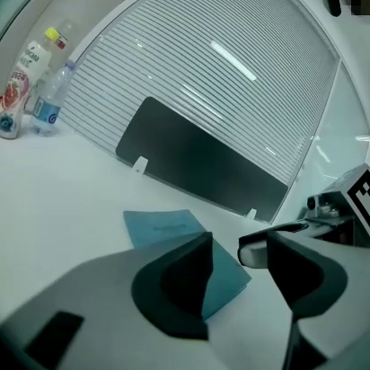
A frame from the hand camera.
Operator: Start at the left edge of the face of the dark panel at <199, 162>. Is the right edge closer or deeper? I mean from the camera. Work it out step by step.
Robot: Normal (right, down, forward): [0.08, 0.30, -0.95]
Result: deeper
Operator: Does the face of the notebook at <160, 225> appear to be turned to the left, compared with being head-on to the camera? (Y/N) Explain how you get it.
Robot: Normal (right, down, forward): [0.34, -0.87, -0.34]
Result: N
